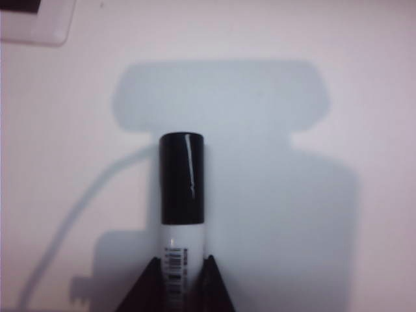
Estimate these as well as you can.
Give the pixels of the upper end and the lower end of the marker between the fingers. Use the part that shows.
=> column 182, row 132 and column 181, row 311
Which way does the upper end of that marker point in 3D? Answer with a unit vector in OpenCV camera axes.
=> x=0.00, y=-0.99, z=0.14
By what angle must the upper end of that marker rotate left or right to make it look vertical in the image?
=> turn it 1 degree left
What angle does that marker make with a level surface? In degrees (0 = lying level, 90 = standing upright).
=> 0 degrees
